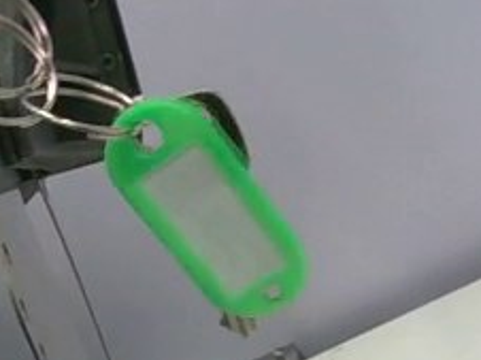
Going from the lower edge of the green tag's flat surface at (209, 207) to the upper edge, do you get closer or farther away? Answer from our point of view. closer
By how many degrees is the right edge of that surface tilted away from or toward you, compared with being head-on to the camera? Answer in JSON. {"direction": "toward", "degrees": 7}
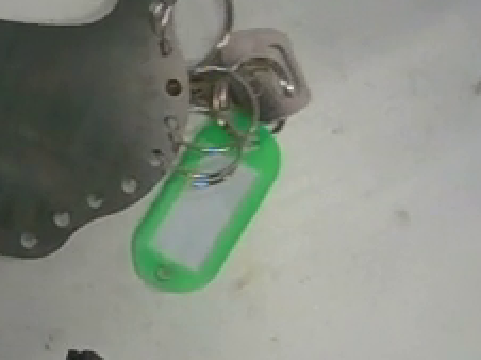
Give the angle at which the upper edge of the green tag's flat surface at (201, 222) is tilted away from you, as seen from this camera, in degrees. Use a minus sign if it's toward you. -4
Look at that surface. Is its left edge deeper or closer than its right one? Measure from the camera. closer
